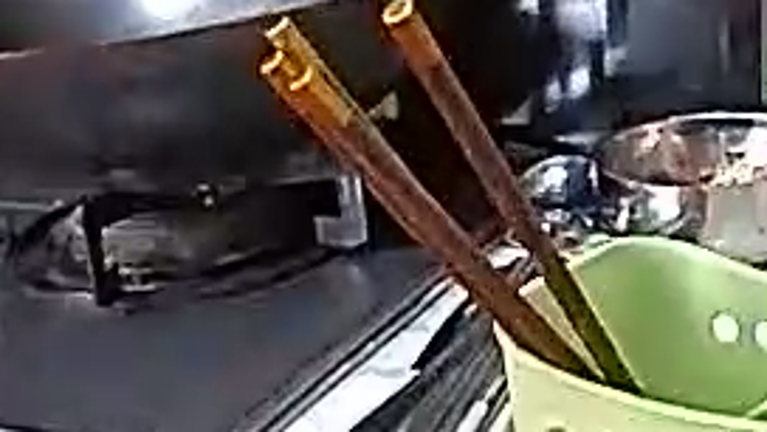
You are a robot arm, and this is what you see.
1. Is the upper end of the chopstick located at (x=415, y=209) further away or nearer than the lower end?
Nearer.
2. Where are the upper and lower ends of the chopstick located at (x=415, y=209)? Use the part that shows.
(x=261, y=38) and (x=571, y=379)
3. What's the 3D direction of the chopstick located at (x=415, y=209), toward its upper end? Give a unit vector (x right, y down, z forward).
x=-0.60, y=-0.64, z=-0.49
